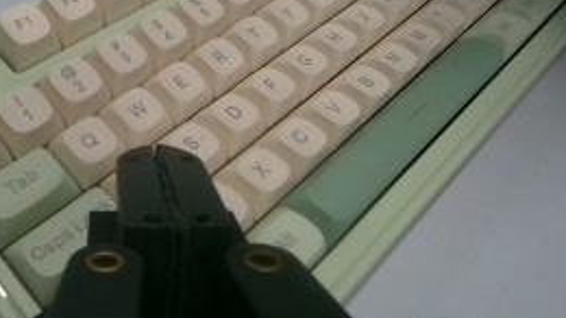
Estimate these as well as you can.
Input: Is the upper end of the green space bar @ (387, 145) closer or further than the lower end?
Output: Further.
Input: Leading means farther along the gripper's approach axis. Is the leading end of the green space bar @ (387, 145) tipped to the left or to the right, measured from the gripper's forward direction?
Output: To the right.
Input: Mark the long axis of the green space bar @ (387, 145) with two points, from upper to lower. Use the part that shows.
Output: (490, 39) and (301, 233)
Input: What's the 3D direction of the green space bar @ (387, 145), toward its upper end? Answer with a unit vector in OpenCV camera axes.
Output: (0.56, -0.53, 0.63)
